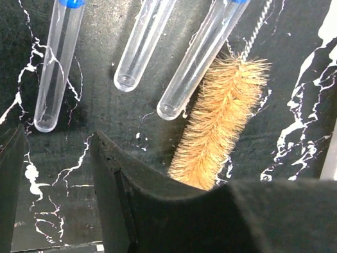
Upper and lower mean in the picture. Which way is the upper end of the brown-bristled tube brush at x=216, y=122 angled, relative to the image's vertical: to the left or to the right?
To the right.

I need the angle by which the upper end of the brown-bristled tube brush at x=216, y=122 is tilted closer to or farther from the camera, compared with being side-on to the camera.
Closer to the camera by 29°.

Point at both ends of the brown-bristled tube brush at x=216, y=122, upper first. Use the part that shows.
x=245, y=54 and x=189, y=186

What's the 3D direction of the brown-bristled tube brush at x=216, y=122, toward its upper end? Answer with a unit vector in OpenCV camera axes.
x=0.26, y=-0.82, z=-0.51

